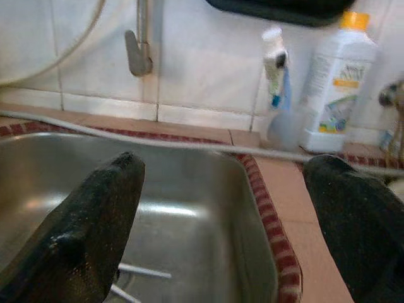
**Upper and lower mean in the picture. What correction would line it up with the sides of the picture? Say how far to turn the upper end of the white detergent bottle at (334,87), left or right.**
Turn it 15 degrees left.

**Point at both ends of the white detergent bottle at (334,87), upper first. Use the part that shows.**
(354,11) and (317,153)

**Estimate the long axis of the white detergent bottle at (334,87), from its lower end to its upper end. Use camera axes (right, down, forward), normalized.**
(0.09, -0.93, -0.35)

